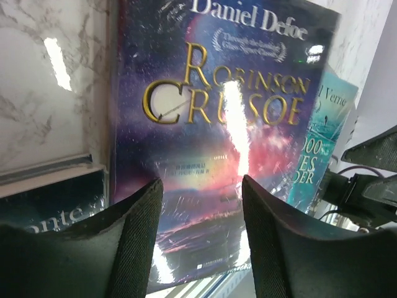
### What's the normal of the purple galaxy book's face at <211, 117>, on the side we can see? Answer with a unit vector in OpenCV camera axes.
(0.44, 0.36, -0.82)

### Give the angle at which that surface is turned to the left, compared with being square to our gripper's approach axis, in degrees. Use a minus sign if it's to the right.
-30

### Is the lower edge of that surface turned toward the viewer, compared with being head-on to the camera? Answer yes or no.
no

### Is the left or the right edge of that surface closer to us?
left

